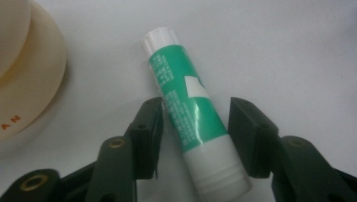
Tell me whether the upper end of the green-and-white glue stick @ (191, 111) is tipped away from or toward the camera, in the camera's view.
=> away
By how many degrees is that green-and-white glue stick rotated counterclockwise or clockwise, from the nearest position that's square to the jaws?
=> counterclockwise by 26 deg
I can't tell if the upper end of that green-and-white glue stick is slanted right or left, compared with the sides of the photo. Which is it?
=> left
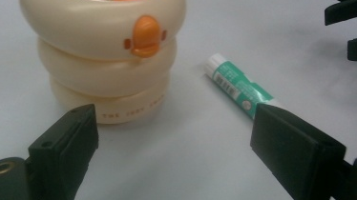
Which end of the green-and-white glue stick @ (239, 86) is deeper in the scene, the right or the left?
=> left
